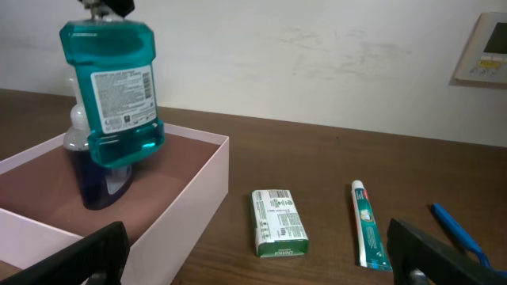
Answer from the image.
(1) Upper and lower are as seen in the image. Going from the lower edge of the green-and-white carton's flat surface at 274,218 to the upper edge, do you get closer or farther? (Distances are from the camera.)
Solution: Farther.
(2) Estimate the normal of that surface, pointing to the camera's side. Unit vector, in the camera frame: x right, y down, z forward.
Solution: [0.03, -0.87, -0.49]
